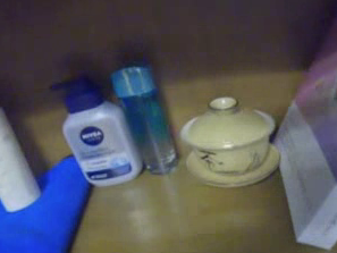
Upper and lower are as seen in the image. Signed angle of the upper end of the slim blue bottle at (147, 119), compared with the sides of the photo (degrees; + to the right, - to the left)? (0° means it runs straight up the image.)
-20

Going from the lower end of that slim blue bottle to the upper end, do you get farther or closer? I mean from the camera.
Closer.

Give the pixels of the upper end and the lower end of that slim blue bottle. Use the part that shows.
(127, 65) and (167, 173)

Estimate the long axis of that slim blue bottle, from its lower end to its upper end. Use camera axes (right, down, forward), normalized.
(-0.23, -0.81, -0.53)

